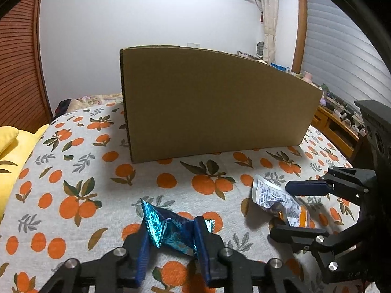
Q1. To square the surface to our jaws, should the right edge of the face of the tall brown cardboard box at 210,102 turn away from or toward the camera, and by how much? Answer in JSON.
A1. {"turn": "toward", "degrees": 15}

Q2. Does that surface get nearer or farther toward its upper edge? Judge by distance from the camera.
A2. Nearer

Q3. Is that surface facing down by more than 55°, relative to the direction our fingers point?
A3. No

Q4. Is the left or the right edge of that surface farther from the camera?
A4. Right

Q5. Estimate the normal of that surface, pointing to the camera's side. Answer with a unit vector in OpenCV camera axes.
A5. x=0.34, y=0.61, z=-0.71

